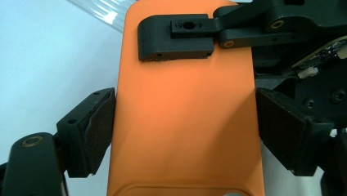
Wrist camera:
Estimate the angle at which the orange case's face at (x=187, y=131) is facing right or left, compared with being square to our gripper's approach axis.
right by 1°
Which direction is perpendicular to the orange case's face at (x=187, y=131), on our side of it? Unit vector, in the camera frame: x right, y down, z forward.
x=0.01, y=-0.27, z=-0.96
